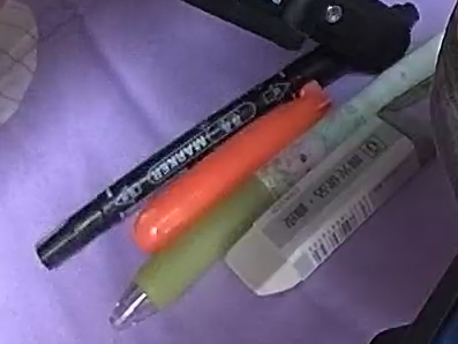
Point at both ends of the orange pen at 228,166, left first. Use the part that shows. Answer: 134,240 and 326,96
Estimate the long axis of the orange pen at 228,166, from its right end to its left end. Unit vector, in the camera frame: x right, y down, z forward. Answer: x=-0.81, y=0.56, z=-0.19
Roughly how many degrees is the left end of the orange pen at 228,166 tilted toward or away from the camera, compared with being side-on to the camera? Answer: 11° toward
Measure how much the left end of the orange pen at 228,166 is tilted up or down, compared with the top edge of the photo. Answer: 37° down
